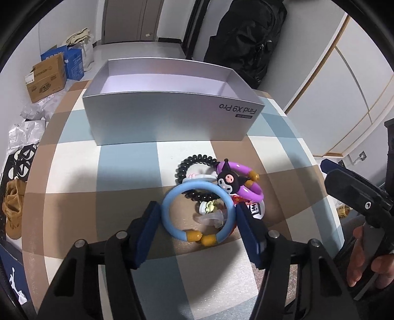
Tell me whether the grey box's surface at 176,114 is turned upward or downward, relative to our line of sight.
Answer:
down
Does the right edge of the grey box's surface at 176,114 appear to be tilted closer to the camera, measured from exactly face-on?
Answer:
no
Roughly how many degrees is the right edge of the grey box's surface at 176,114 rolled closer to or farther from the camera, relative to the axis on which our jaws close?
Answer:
13° farther
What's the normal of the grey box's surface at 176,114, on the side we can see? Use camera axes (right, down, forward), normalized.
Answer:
x=0.23, y=0.83, z=-0.51
